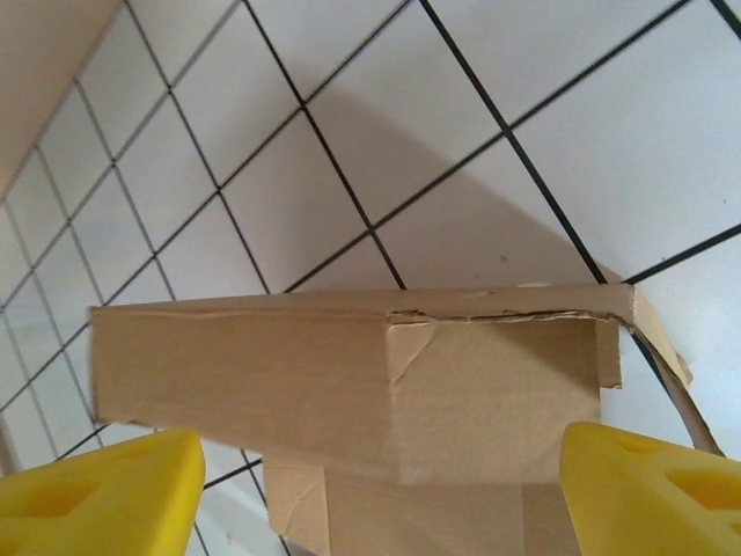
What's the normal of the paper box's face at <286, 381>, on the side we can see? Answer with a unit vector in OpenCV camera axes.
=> [-0.49, 0.04, -0.87]
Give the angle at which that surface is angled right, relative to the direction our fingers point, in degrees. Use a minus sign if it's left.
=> -31
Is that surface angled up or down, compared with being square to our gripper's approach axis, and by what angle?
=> up by 24 degrees
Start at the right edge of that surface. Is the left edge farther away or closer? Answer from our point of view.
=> farther away
